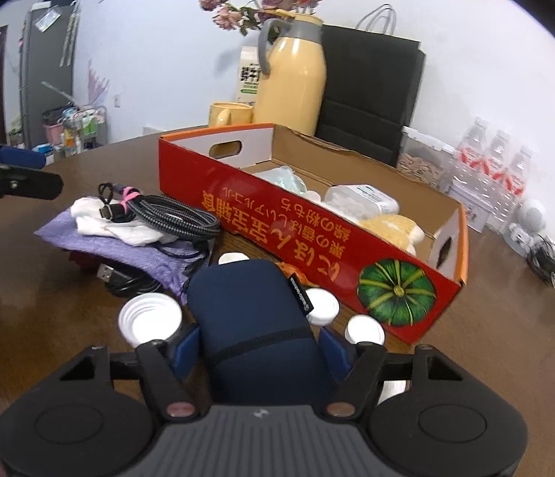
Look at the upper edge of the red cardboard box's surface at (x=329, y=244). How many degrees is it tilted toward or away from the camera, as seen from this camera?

26 degrees toward the camera

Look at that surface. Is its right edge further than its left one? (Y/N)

N

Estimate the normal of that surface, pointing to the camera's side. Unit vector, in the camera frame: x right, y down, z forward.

[-0.59, 0.39, -0.71]

